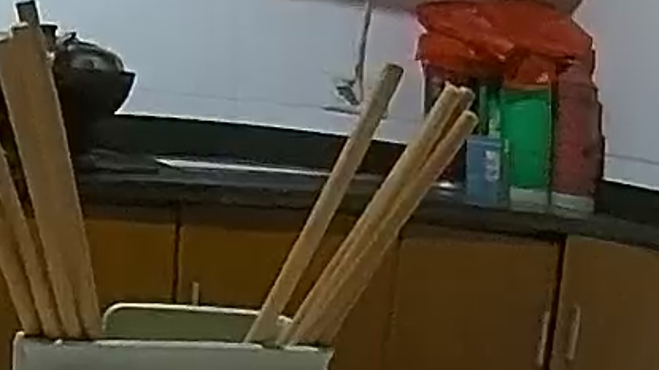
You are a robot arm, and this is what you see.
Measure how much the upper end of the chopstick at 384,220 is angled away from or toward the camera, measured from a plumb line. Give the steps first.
Ends: upper 466,90; lower 297,349
Axis, lower to upper (right, down, forward): [0.55, -0.83, -0.09]
Up: [0.11, -0.99, -0.05]
Result: 2 deg toward.
